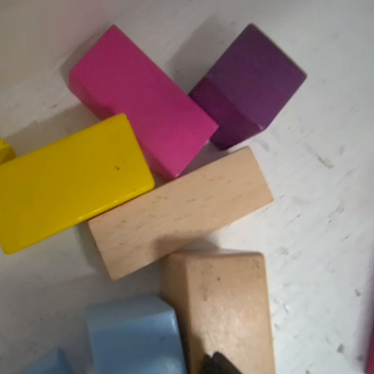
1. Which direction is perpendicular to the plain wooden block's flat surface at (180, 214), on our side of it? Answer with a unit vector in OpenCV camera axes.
x=0.40, y=-0.12, z=-0.91
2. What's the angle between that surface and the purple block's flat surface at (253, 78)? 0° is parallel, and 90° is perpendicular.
2 degrees
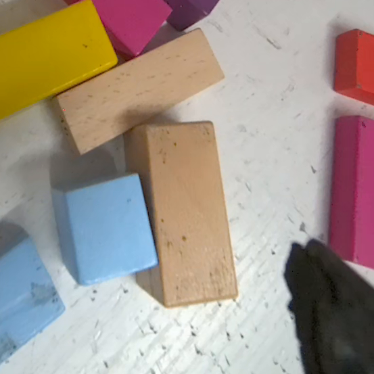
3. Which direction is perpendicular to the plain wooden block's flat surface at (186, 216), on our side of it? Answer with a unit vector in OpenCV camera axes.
x=0.42, y=0.03, z=-0.91
